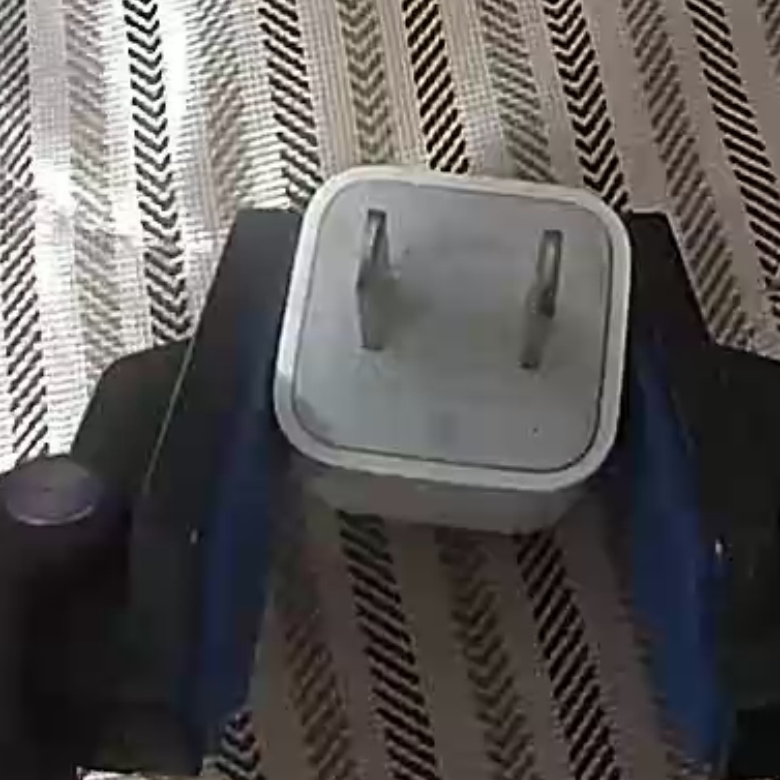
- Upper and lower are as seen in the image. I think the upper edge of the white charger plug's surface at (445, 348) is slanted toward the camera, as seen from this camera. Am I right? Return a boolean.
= false
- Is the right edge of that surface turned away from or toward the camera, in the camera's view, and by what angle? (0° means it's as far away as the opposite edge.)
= away by 3 degrees
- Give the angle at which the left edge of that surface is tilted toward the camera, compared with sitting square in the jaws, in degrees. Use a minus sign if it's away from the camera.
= 2
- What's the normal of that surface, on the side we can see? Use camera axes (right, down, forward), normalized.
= [0.01, -0.17, -0.99]
